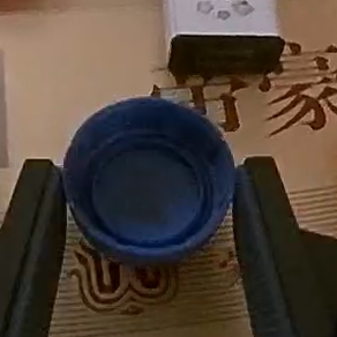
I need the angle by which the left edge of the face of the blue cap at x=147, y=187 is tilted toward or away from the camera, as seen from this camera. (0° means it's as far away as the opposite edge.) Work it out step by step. Normal (right, down, forward): (0.07, -0.13, -0.99)
Result: 2° toward the camera
